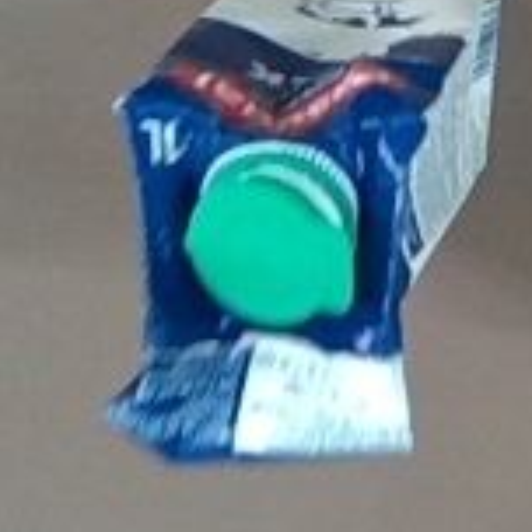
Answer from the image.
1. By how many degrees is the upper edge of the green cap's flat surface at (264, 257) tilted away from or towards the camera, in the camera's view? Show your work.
Normal (right, down, forward): (-0.42, 0.41, -0.81)
Result: towards the camera by 26 degrees
